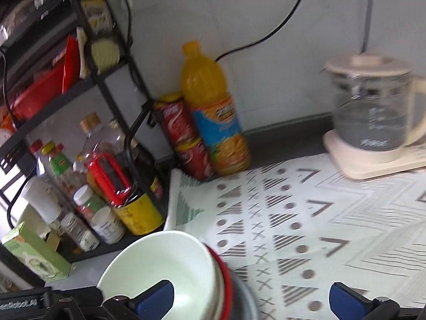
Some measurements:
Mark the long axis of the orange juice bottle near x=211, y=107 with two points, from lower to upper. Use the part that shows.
x=234, y=173 and x=188, y=42
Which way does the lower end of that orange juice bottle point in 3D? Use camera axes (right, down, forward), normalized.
x=0.33, y=0.84, z=0.42
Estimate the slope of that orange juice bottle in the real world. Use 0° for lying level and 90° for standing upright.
83°
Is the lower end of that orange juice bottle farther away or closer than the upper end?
farther away
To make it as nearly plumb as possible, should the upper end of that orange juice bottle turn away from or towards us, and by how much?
turn it towards us by 7°
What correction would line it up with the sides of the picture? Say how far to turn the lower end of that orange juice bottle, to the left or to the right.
turn it left by 19°
